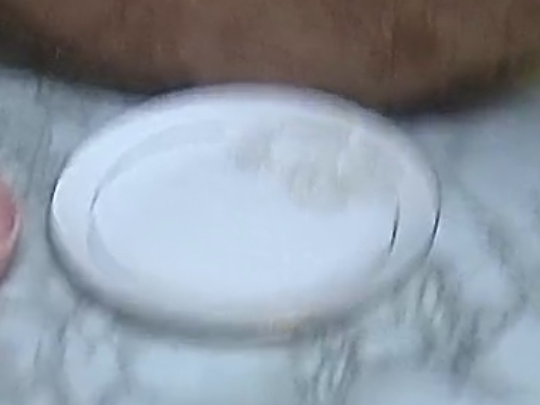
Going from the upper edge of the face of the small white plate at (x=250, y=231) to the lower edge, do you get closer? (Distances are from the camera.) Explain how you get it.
Normal (right, down, forward): (0.01, -0.77, -0.64)
Result: Yes

